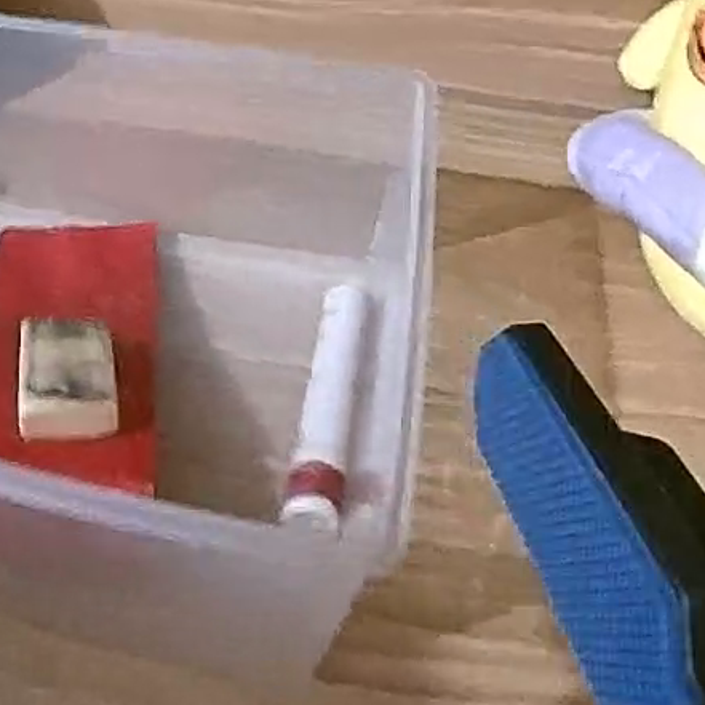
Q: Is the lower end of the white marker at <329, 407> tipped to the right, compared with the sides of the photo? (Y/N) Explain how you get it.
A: Ends: lower <309, 530>; upper <346, 285>
Result: N
